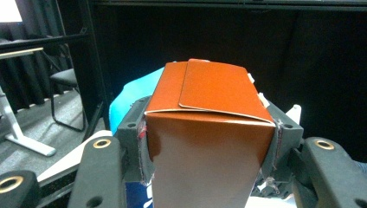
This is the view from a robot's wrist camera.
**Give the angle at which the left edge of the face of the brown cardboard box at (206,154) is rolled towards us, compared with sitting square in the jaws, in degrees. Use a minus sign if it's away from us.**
-3

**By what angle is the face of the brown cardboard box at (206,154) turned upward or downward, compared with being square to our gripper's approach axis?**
Down by 10°

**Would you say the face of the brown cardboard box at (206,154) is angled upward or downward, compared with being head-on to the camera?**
Down

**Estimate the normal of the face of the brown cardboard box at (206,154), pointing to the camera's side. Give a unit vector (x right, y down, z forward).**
x=-0.05, y=0.46, z=-0.88

